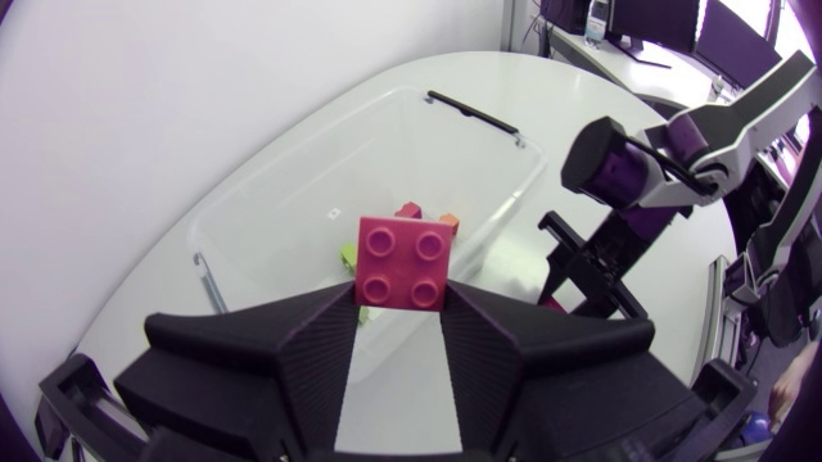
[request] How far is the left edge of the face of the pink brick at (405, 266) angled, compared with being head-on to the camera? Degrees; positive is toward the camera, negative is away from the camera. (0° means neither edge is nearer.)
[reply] 1
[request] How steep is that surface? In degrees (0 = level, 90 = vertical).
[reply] 37 deg.
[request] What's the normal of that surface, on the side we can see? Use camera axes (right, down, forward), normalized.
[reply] (0.03, 0.04, -1.00)
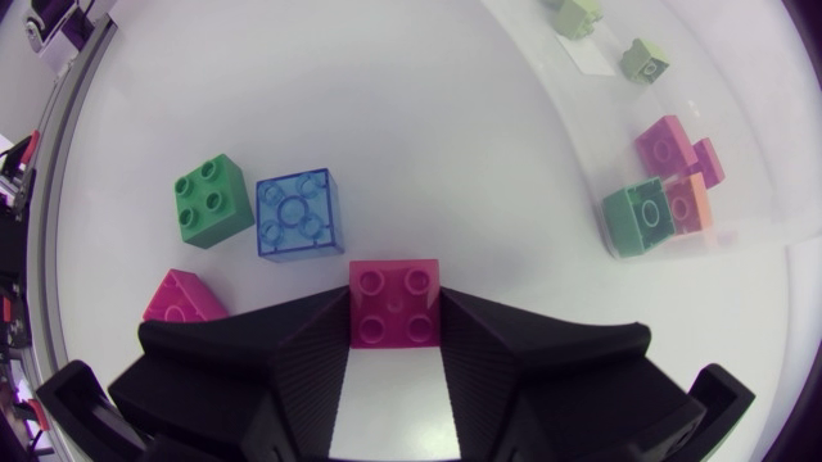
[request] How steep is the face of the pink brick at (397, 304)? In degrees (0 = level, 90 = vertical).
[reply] 7 deg.
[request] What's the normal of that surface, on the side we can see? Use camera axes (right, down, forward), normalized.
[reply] (0.02, -0.10, -0.99)
